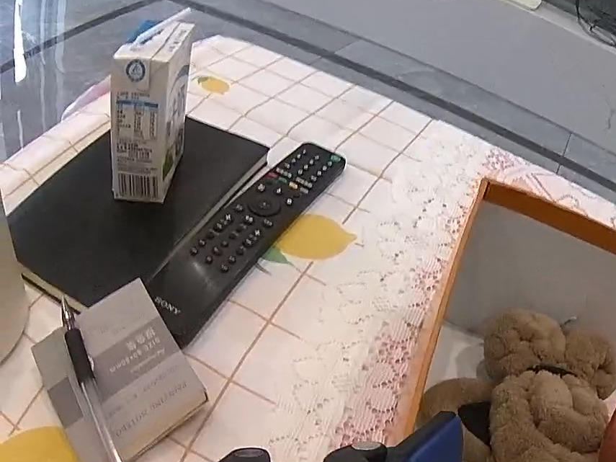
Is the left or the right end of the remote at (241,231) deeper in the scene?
the right end

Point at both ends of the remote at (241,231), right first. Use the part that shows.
(333,147) and (156,321)

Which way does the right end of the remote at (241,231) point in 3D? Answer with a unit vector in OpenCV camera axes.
[0.49, -0.52, 0.70]

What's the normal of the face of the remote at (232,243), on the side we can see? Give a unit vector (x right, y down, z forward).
[0.14, -0.75, -0.65]

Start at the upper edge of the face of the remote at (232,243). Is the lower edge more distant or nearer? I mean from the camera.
nearer

